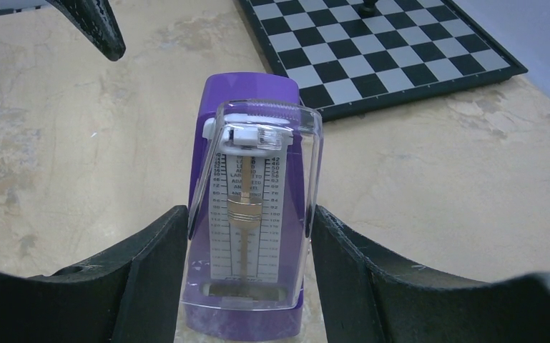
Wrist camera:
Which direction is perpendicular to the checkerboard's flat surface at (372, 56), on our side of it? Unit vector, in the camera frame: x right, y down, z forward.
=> [0.07, -0.52, -0.85]
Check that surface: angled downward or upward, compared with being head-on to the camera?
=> Up
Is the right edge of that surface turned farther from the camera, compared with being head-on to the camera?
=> Yes
